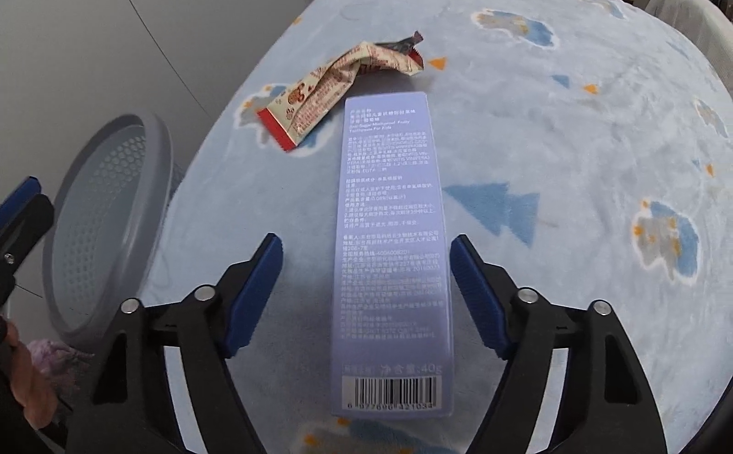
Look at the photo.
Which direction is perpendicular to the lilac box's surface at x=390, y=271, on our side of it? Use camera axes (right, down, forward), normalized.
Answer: [-0.19, -0.35, -0.92]
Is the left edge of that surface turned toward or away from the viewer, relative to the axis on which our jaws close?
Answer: Away from the viewer
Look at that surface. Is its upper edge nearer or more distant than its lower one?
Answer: More distant
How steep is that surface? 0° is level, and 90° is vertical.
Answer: 3 degrees
